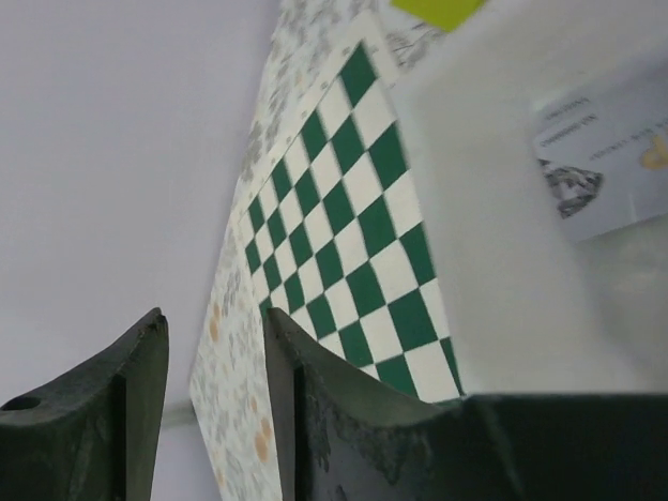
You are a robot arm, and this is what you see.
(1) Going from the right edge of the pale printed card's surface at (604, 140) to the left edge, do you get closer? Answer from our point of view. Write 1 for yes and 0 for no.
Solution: 0
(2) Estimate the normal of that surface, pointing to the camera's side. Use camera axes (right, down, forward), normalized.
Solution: (-0.82, 0.10, -0.56)
